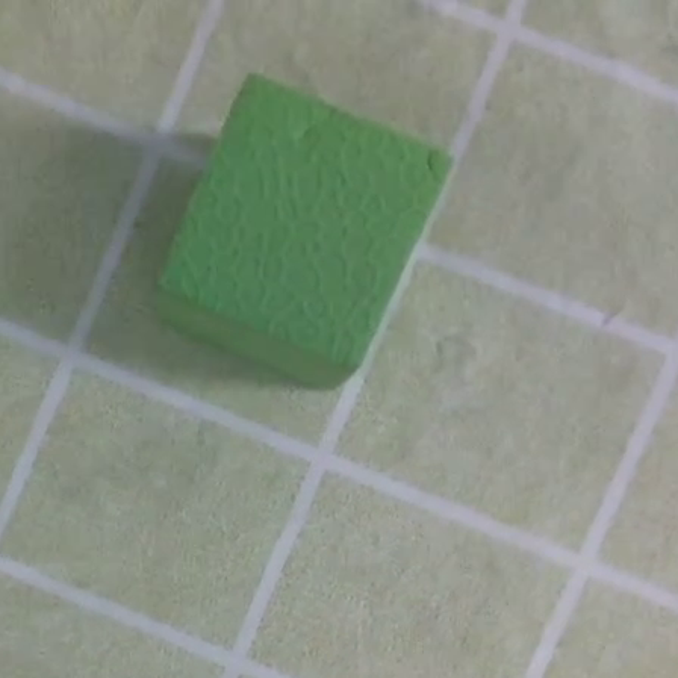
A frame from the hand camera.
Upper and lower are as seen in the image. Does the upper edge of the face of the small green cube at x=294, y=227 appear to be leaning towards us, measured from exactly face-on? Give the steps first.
Normal (right, down, forward): x=0.13, y=-0.15, z=-0.98
Result: No

